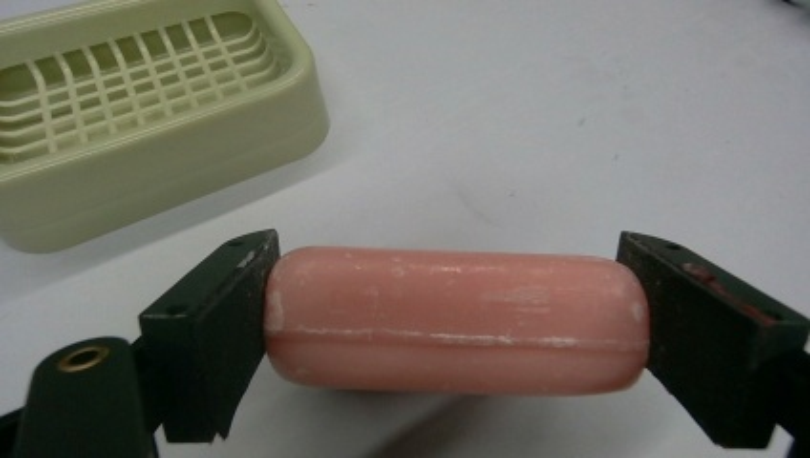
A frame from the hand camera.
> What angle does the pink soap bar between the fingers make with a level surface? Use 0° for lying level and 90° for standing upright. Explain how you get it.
Ends: left (264, 318); right (648, 333)
Axis, right to left (right, down, forward): x=-1.00, y=-0.03, z=0.02
Up: x=0.04, y=-0.52, z=-0.86
Result: 2°
